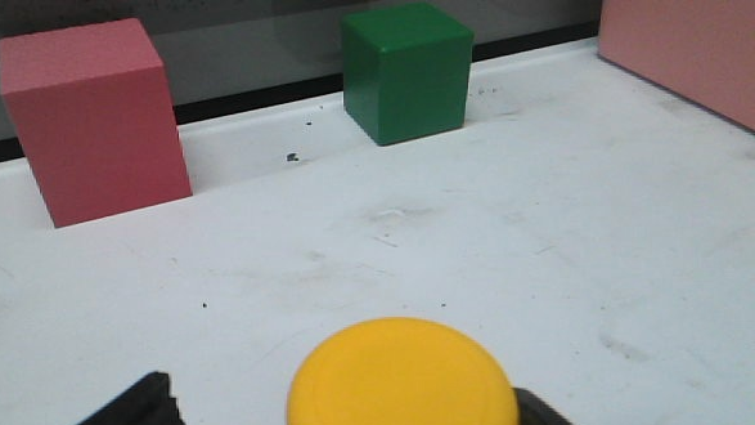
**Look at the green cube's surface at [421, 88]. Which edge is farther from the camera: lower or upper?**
the lower edge

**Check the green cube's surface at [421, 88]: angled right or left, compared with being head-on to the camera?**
right

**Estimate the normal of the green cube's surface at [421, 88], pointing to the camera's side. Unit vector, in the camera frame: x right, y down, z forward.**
[0.39, 0.52, -0.76]

